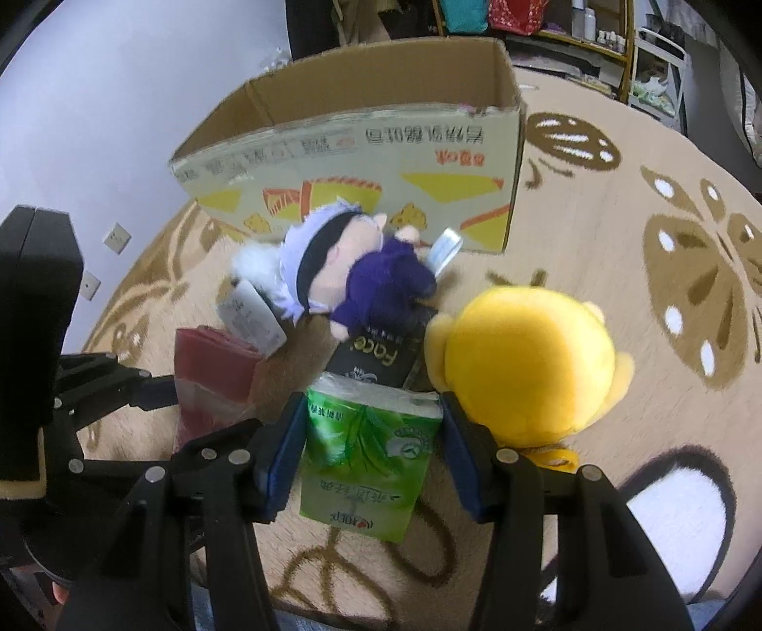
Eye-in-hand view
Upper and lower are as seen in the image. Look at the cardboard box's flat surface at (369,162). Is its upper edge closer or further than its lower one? closer
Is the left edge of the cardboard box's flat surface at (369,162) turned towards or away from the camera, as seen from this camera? away
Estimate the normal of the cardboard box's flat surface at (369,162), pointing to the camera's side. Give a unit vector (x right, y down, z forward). x=-0.21, y=0.92, z=-0.33
